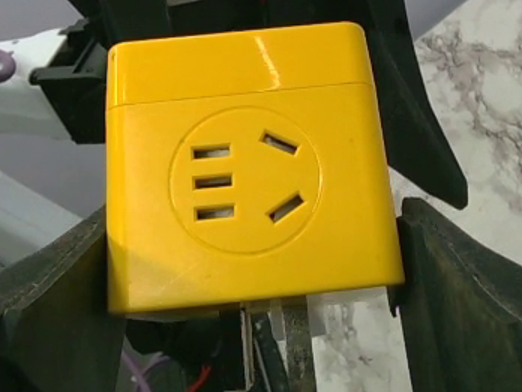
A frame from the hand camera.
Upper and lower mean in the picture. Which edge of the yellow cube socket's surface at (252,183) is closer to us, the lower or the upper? Lower.
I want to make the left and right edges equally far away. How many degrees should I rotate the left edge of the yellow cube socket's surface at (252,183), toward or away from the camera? Turn it toward the camera by 4 deg.
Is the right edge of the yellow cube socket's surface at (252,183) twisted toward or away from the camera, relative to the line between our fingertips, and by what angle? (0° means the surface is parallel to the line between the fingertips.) Away by 1 deg.
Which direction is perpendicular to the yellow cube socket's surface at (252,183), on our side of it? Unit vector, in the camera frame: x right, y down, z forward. [-0.05, -0.23, -0.97]
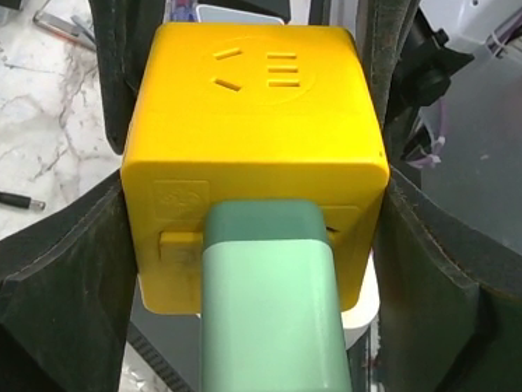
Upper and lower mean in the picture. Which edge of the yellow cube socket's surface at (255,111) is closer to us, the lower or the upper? Lower.
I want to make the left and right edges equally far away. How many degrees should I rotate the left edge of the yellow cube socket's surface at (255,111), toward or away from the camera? Turn it away from the camera by 2 deg.
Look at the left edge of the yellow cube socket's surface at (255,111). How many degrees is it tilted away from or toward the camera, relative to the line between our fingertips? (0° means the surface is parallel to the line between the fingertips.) Toward by 3 deg.
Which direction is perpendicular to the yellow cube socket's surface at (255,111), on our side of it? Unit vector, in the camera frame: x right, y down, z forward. [0.03, -0.64, -0.77]
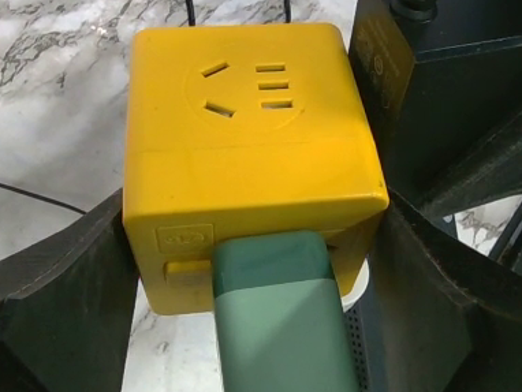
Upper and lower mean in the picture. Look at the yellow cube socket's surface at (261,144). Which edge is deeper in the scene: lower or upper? Upper.
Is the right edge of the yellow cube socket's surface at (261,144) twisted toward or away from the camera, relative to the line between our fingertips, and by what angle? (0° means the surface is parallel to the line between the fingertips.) Away by 4 deg.
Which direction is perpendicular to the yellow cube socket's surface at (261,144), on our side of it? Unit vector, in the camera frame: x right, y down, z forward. [0.04, -0.53, -0.84]
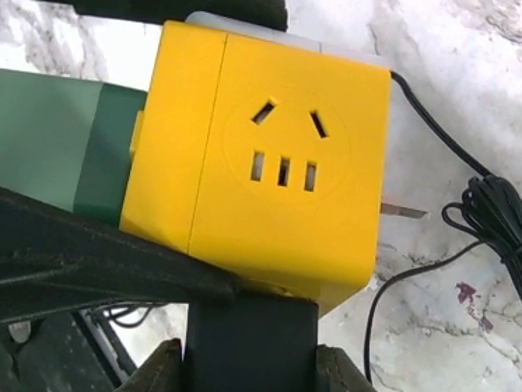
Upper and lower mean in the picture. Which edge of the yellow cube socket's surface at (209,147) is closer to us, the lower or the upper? Lower.
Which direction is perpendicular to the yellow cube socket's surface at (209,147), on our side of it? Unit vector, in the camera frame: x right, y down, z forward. [0.14, -0.37, -0.92]
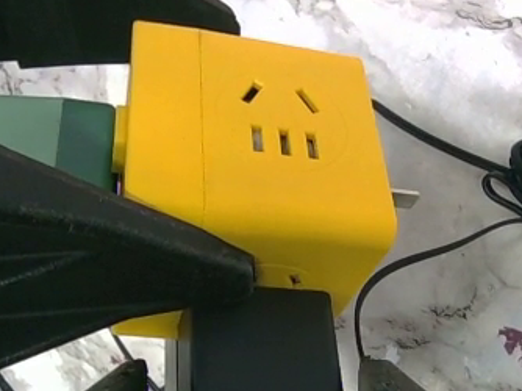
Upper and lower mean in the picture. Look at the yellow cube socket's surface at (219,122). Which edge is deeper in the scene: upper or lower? Upper.
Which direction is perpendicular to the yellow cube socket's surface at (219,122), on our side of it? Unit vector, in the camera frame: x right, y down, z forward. [0.21, -0.61, -0.76]
